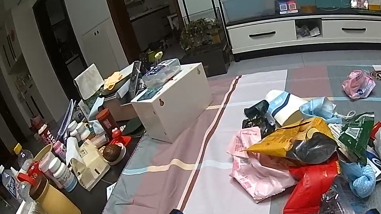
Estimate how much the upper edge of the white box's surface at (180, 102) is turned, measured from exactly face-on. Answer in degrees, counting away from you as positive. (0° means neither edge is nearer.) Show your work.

Normal (right, down, forward): x=0.70, y=0.05, z=-0.71
Result: -3

